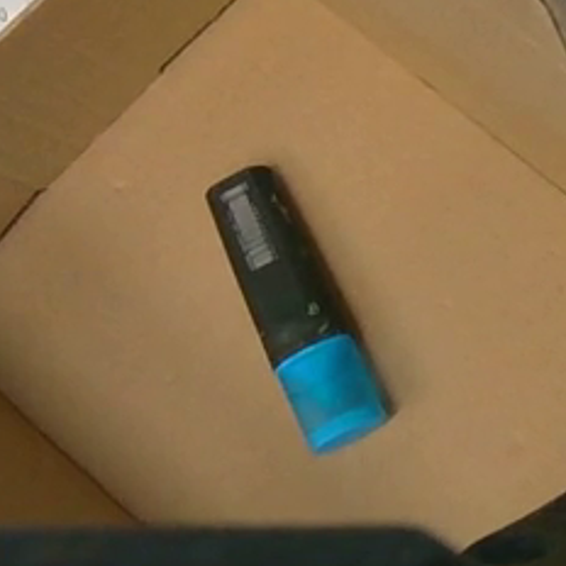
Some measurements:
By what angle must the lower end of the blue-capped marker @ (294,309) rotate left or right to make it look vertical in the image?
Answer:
turn it 23 deg left
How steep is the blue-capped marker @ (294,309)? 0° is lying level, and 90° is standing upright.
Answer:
4 deg
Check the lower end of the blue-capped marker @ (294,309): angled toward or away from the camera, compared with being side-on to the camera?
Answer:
toward
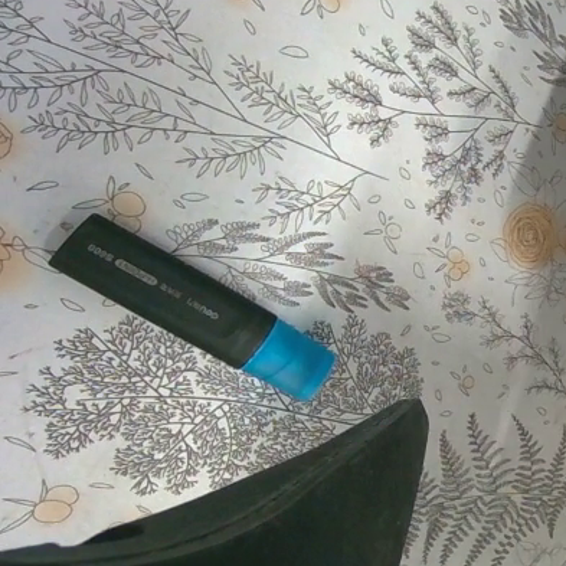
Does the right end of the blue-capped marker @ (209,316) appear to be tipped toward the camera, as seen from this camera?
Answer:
no
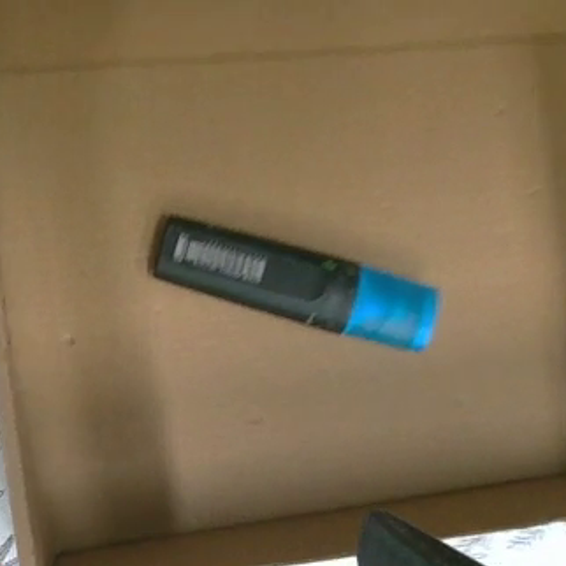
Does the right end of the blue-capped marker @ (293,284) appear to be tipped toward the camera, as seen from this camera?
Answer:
no
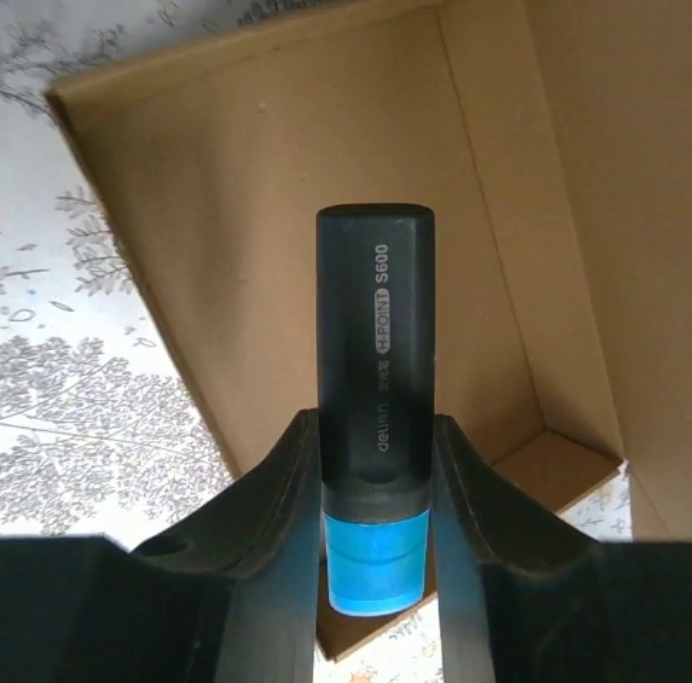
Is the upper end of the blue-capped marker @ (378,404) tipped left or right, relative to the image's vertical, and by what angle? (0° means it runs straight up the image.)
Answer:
0 deg
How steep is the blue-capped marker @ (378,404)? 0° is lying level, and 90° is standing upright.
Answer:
2 deg
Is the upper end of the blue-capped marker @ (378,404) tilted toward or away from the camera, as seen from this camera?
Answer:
toward
